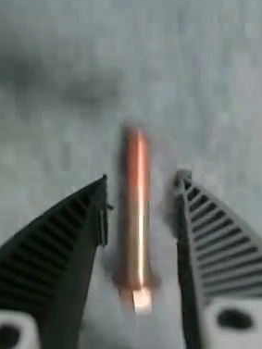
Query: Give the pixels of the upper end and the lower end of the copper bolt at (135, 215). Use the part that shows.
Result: (137, 128) and (133, 312)
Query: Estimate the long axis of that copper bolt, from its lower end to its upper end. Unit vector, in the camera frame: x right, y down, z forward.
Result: [0.02, -0.95, -0.30]
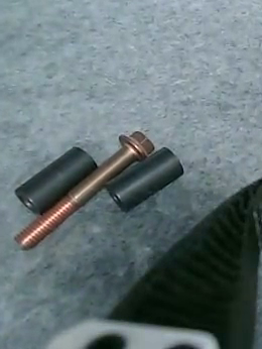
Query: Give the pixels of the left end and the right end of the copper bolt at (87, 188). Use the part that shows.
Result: (20, 247) and (146, 137)
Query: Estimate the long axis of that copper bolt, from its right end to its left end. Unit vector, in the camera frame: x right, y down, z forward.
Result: [-0.70, 0.69, -0.18]
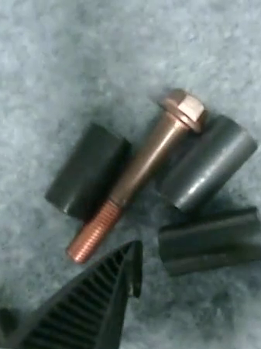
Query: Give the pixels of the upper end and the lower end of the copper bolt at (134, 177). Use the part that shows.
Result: (194, 97) and (72, 259)
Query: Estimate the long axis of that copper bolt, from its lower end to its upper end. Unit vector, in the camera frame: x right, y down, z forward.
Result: [0.59, -0.79, -0.18]
